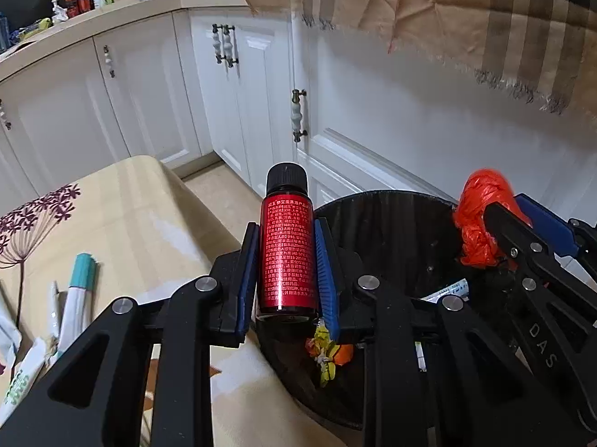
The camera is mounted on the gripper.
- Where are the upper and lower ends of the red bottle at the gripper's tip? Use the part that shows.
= (x=291, y=163) and (x=284, y=321)
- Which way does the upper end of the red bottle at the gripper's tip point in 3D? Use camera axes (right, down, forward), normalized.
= [0.02, -0.86, 0.51]
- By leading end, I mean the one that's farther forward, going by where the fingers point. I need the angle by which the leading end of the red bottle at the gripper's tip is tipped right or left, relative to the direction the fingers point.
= Right by 3°.
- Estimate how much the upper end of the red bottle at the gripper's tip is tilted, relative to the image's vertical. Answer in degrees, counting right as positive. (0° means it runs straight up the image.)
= 3
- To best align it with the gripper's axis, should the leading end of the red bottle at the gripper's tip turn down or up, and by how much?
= Turn it down by 31°.
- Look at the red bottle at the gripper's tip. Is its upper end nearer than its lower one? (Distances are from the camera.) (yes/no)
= No.
